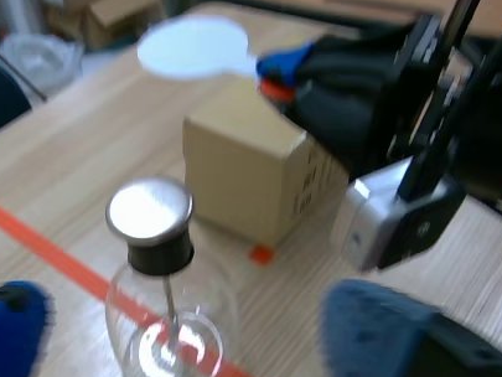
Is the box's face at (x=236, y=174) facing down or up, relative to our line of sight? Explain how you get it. Normal (right, down, forward): (-0.58, 0.47, -0.67)
Result: down
